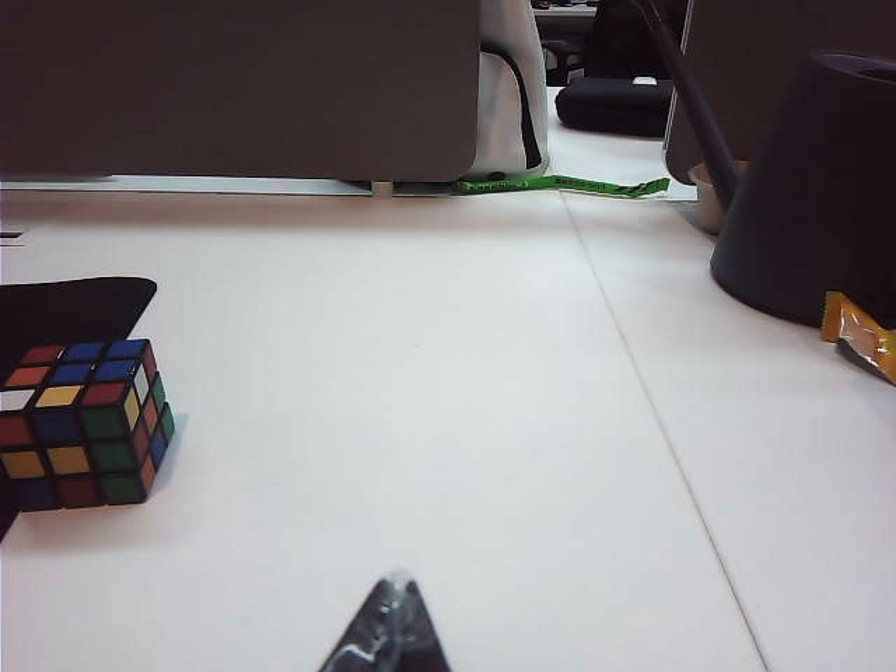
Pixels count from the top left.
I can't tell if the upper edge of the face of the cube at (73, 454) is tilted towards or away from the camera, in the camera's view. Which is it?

towards

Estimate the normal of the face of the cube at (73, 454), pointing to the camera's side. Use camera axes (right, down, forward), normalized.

x=0.15, y=0.49, z=-0.86

